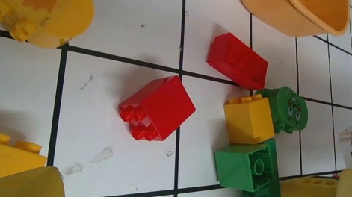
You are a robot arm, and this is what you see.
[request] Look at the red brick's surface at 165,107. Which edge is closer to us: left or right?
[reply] left
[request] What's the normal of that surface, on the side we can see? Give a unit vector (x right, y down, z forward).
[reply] x=0.58, y=-0.08, z=-0.81
